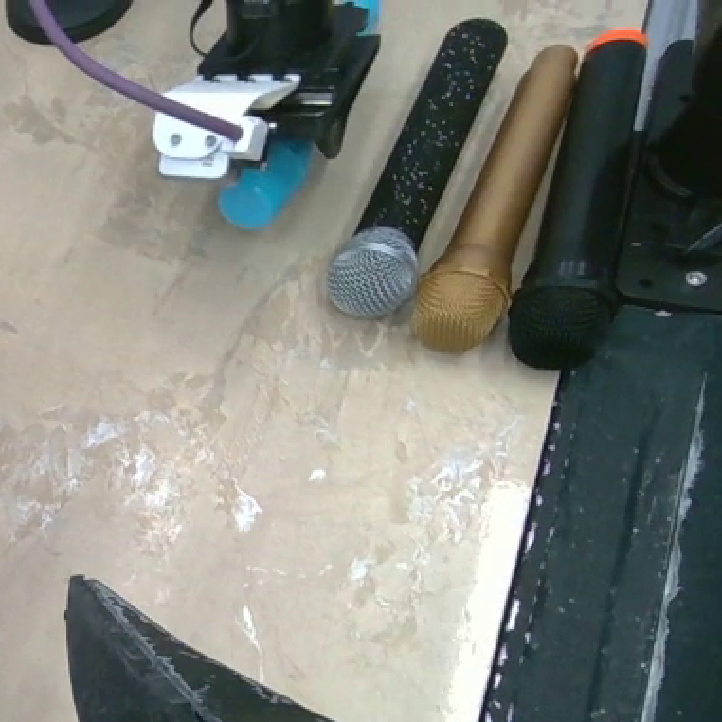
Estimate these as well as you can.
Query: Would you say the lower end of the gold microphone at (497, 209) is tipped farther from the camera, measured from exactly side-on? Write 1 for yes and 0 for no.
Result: 0
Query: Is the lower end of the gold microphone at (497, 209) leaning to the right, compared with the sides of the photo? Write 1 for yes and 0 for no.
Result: 0
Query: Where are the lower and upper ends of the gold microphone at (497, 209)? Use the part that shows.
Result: (441, 350) and (564, 46)
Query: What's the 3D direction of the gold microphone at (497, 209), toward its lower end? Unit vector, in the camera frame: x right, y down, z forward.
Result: [-0.28, 0.76, -0.59]
